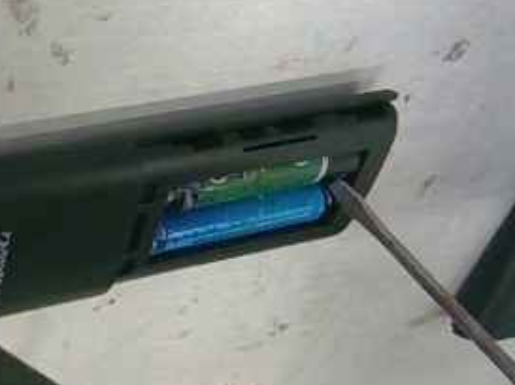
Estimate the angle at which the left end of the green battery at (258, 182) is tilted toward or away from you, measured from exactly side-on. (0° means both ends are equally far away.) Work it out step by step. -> Ends: left (167, 200); right (359, 161)
Axis, right to left (right, down, forward): [-0.75, 0.18, -0.63]
Result: 40 deg toward me
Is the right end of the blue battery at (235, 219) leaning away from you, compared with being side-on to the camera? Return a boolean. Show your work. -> Ends: right (331, 199); left (147, 238)
Axis, left to right (right, down, forward): [0.76, -0.18, 0.62]
Result: true
